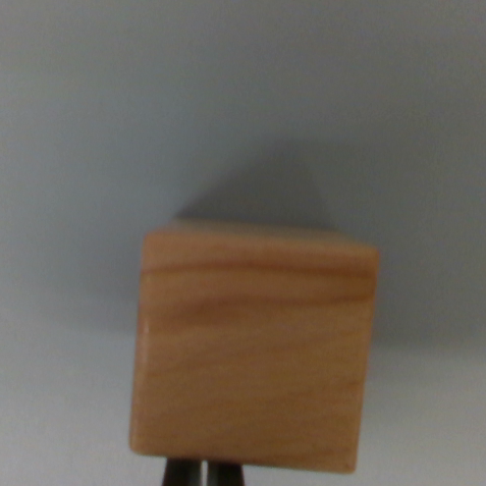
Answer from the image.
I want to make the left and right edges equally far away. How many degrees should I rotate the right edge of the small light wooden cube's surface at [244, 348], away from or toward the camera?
Turn it toward the camera by 1 deg
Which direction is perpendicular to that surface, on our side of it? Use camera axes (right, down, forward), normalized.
[0.02, 0.06, -1.00]
